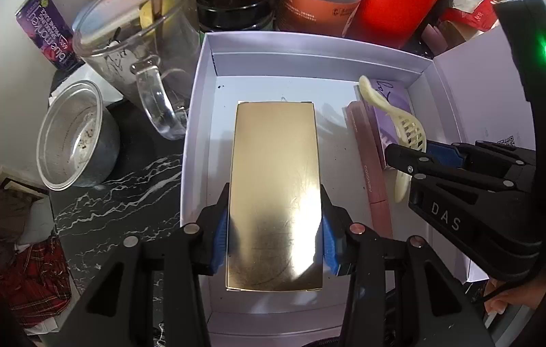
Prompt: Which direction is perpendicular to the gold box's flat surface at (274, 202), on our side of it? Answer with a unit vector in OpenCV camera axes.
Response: (0.01, -0.20, -0.98)

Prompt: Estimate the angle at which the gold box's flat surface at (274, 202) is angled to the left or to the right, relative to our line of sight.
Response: right by 1 deg

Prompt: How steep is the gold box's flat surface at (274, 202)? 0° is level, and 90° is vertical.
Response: 3 deg

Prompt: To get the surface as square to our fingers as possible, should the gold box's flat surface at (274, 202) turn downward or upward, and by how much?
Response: turn it down by 38 deg

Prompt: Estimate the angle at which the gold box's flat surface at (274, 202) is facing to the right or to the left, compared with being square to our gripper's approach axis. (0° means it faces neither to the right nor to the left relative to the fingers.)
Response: 0 deg

